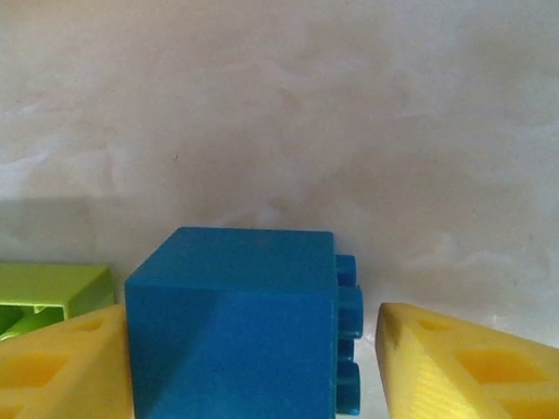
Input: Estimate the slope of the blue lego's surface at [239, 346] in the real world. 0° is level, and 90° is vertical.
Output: 3 deg
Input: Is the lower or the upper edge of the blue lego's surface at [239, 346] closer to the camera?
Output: The upper edge
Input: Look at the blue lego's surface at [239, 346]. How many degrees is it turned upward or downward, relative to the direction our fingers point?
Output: Upward by 18 deg
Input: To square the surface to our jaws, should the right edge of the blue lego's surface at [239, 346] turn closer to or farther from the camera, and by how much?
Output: Turn it farther from the camera by 6 deg
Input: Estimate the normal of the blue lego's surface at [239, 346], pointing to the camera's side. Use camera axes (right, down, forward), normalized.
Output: [-0.06, 0.24, -0.97]
